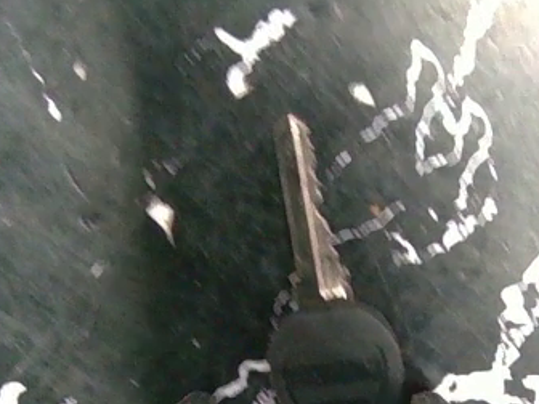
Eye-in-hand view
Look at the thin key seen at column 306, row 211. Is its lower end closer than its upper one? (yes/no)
no

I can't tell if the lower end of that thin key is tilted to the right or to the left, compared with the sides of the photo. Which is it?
right

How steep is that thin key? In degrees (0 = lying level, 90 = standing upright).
1°

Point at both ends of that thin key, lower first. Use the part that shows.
column 323, row 304 and column 288, row 114

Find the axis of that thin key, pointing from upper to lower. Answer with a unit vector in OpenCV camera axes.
(0.19, 0.93, 0.32)

